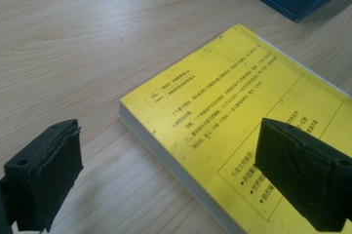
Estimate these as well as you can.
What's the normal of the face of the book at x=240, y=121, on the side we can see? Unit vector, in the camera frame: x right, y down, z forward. x=0.25, y=-0.49, z=-0.83
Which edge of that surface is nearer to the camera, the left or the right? Left.
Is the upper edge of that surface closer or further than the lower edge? Further.
